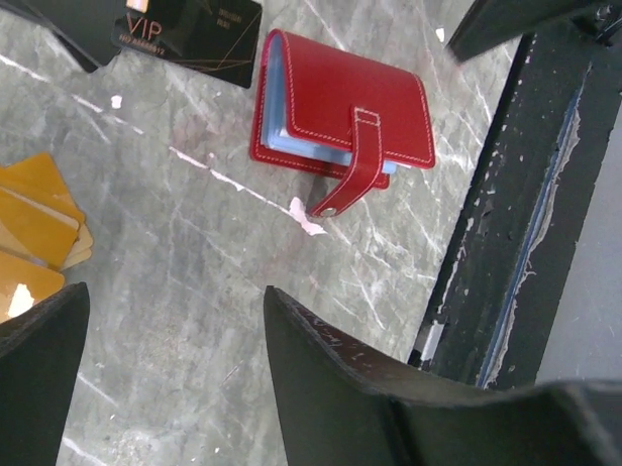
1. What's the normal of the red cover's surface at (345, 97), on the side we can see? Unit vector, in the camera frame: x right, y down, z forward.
x=0.57, y=-0.32, z=-0.76
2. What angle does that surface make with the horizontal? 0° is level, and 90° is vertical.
19 deg.
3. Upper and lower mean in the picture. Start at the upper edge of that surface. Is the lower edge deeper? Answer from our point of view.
Nope.
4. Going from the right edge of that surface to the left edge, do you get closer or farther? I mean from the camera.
Closer.
